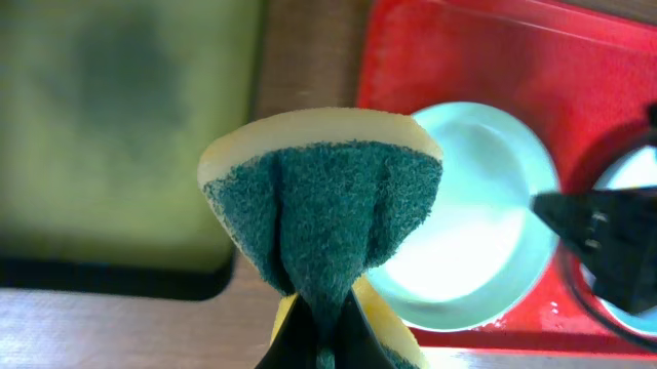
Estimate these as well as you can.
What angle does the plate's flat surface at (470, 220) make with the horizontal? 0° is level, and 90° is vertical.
1°
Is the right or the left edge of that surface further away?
the right edge
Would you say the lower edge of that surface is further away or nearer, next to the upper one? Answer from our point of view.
further away
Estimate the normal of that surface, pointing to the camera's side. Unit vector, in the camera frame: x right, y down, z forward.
[0.16, 0.11, -0.98]
